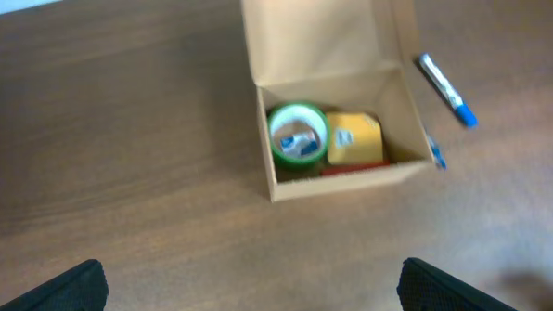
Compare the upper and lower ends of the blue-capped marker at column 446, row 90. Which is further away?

Upper.

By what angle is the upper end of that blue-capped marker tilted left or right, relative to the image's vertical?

Left by 38 degrees.

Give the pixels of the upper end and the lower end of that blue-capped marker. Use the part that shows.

column 420, row 55 and column 474, row 126

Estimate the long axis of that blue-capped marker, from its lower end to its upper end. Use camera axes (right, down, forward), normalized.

(-0.46, -0.84, 0.27)

